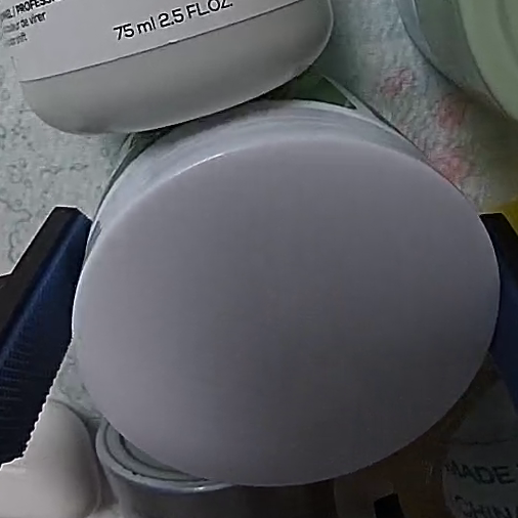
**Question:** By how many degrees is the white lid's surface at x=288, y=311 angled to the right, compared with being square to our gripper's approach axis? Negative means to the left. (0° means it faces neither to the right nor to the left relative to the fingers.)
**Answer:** 6

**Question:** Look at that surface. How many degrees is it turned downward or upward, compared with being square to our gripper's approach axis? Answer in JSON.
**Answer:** {"direction": "up", "degrees": 8}

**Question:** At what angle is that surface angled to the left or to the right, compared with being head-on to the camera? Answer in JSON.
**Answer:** {"direction": "right", "degrees": 9}

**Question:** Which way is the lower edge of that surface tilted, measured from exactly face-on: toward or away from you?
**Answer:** away

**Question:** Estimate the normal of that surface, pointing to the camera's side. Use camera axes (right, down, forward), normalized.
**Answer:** [0.09, 0.43, -0.90]

